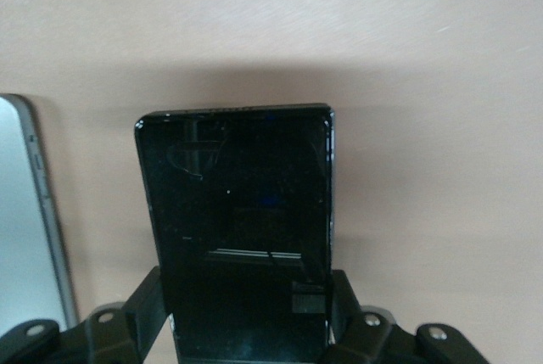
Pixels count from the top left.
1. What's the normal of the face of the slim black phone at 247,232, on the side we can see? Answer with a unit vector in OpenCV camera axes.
[-0.08, 0.33, -0.94]
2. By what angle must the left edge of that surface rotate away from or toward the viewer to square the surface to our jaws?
turn it toward the viewer by 5°
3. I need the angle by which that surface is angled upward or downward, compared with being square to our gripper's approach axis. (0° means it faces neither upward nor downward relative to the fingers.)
down by 9°
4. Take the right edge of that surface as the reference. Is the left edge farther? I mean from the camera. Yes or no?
yes
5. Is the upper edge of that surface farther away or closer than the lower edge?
closer
